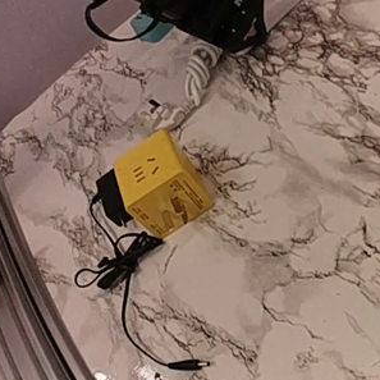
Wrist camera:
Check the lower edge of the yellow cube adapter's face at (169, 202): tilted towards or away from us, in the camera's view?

Away from us

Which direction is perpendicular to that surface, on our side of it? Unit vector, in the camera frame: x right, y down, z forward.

x=0.31, y=0.65, z=-0.69

